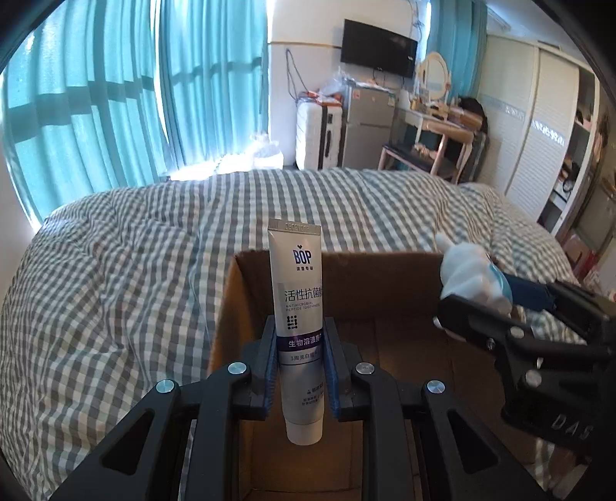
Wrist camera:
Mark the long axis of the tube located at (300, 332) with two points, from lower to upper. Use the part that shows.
(306, 445) and (293, 217)
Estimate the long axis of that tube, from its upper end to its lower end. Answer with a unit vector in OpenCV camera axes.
[0.05, 1.00, -0.05]
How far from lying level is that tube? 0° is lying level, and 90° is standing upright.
40 degrees
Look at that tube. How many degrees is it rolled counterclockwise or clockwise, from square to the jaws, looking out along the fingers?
4 degrees counterclockwise
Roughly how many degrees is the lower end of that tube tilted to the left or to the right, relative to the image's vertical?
3 degrees to the right
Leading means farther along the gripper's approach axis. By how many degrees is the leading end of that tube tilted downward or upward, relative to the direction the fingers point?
75 degrees upward
